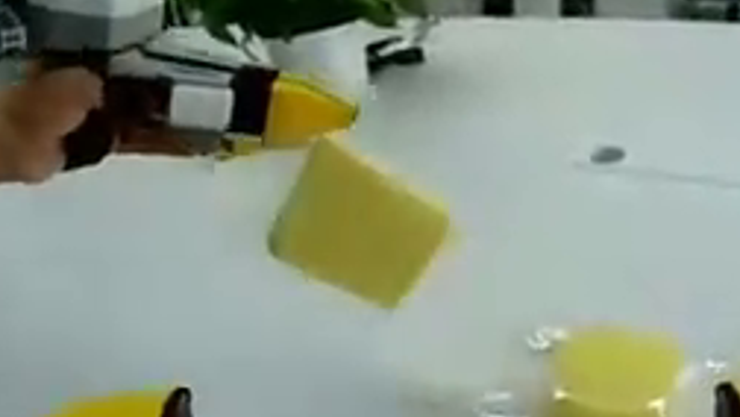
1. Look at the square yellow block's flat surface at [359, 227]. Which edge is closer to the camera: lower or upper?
The upper edge
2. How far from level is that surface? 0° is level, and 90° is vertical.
75 degrees
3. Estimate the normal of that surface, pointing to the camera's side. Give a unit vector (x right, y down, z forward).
(0.03, 0.23, -0.97)
